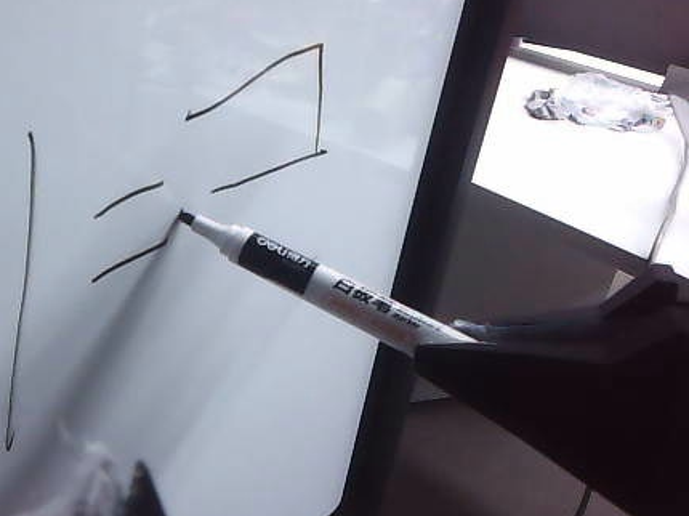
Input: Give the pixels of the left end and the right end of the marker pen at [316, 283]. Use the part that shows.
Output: [180, 213] and [465, 360]
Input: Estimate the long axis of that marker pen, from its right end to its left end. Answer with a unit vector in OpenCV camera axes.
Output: [-0.88, -0.44, 0.18]
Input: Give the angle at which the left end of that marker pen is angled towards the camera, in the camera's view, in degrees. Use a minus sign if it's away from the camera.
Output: -12
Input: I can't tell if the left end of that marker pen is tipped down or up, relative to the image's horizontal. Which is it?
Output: up
